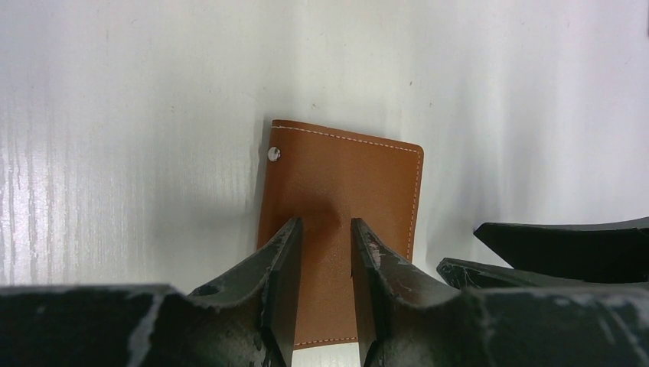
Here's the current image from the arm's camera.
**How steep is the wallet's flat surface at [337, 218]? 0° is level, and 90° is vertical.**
8°

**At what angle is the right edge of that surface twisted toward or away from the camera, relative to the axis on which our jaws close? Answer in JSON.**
{"direction": "away", "degrees": 24}

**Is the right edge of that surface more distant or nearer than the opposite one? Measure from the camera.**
more distant

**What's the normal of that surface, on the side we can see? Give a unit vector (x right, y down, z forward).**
x=0.39, y=0.06, z=-0.92

